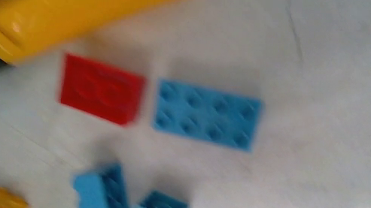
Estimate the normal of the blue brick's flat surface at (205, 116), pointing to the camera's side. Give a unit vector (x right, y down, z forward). [-0.25, 0.04, -0.97]
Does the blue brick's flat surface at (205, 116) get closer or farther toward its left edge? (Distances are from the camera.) Farther
